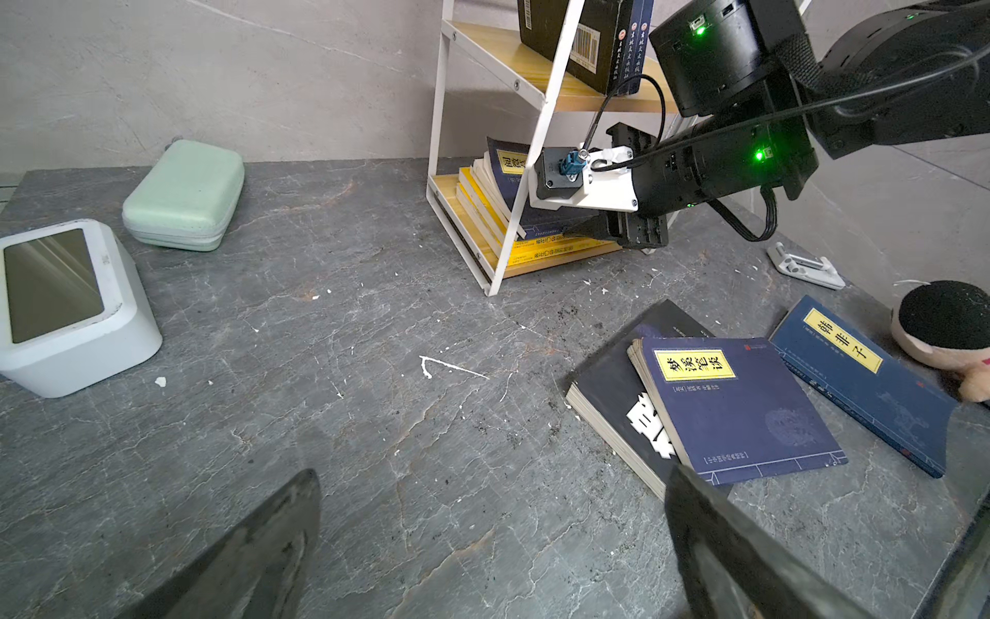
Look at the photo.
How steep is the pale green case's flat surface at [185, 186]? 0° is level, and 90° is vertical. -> 13°
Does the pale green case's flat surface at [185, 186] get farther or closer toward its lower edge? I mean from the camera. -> closer
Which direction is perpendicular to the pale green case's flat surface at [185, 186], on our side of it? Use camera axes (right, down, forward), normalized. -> [0.39, -0.71, -0.59]
